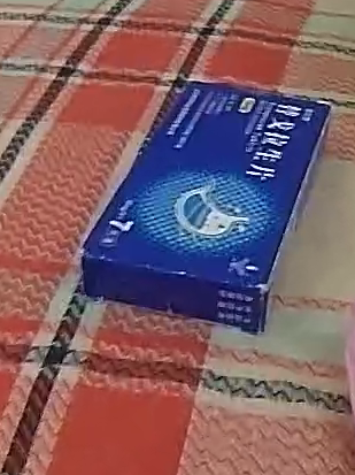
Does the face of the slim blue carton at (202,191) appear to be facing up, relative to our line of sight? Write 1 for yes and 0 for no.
1
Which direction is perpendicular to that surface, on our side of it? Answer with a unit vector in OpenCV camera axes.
x=0.01, y=-0.78, z=-0.62
